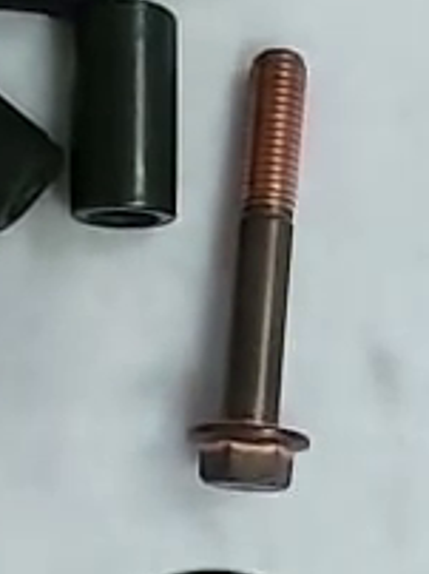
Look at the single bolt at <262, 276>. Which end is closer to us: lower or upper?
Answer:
The lower end
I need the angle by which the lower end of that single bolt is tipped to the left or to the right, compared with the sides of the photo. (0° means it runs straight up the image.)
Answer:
5 deg to the left
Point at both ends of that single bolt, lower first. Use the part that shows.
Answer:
<241, 490> and <283, 49>
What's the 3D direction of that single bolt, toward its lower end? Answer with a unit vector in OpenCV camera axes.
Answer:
x=-0.10, y=0.97, z=-0.22
